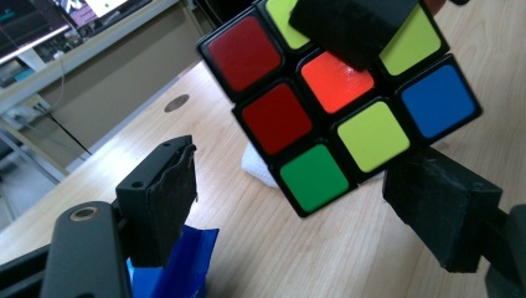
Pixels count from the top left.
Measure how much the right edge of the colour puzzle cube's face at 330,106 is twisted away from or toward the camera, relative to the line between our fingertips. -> toward the camera by 3 degrees
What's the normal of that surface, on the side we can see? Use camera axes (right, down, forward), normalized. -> x=-0.04, y=0.21, z=-0.98
